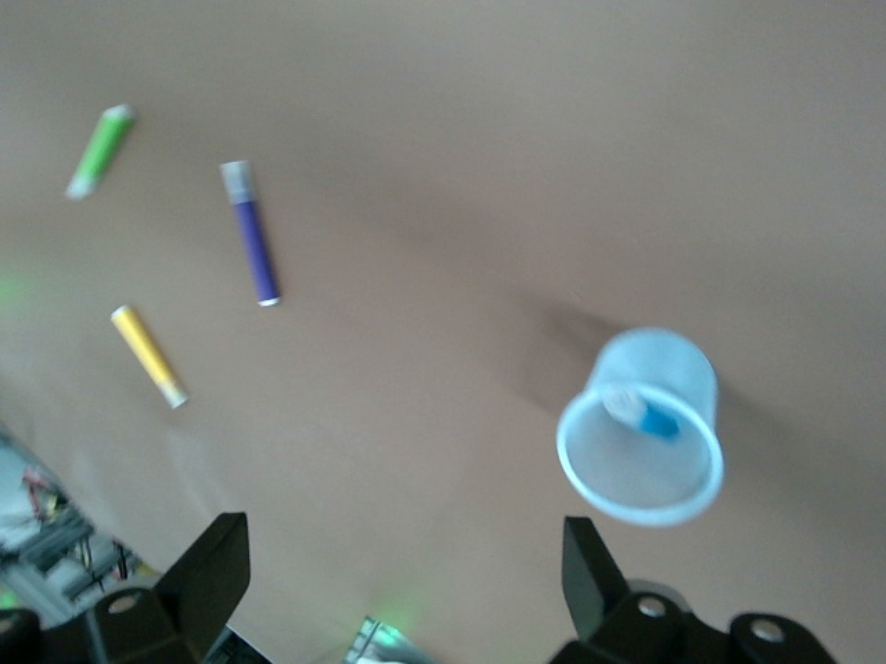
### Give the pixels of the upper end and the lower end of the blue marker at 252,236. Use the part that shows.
232,162 and 271,305

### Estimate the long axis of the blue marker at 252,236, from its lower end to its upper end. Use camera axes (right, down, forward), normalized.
x=-0.17, y=-0.94, z=-0.29

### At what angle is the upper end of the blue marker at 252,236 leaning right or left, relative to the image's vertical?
Left by 15°

